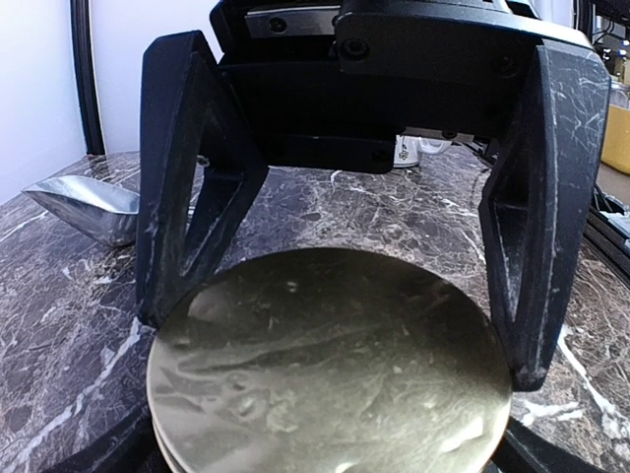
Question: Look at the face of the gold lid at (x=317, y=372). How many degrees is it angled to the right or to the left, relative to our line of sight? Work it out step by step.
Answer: Normal (right, down, forward): [0.01, -0.86, -0.51]
Result: to the right by 2 degrees

